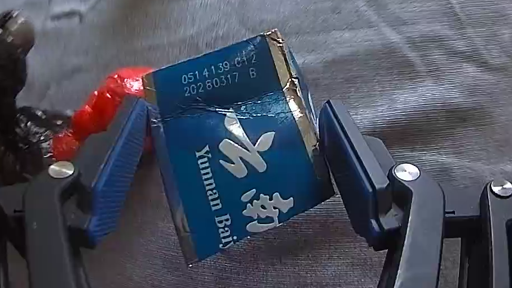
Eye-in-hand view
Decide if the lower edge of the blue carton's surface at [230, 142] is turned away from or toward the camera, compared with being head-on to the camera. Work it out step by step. Normal (right, down, forward): (0.00, -0.14, -0.99)
Result: Toward the camera
